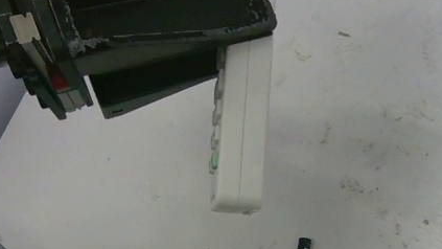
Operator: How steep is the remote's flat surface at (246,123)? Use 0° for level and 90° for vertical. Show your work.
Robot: Normal (right, down, forward): (0.13, -0.27, -0.95)
Up: (-0.54, -0.40, -0.74)
Result: 42°
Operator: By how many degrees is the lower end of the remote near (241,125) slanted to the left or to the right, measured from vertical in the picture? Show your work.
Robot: Ends: lower (236,213); upper (247,31)
Result: Left by 4°
